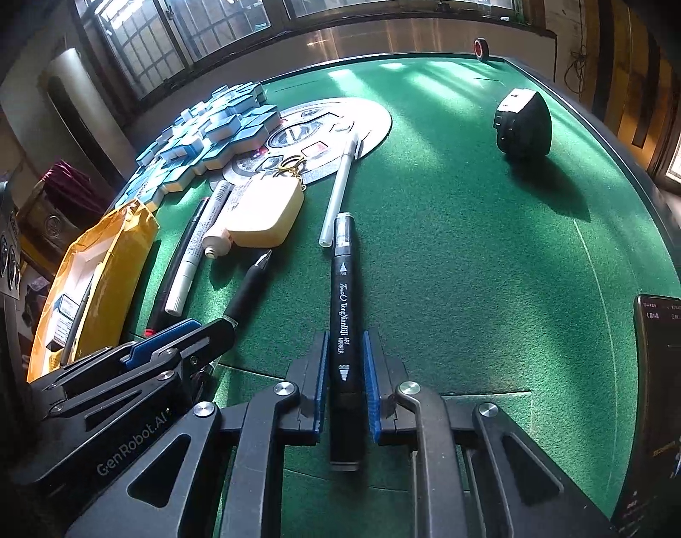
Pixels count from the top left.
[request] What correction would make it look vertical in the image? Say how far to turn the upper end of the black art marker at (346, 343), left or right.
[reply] turn it 1 deg right
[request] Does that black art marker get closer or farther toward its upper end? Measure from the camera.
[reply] farther
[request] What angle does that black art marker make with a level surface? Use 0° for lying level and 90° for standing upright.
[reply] 4 deg
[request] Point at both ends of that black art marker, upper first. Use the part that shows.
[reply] (343, 213) and (348, 471)
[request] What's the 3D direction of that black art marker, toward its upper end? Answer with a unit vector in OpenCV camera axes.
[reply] (-0.01, -0.79, 0.61)
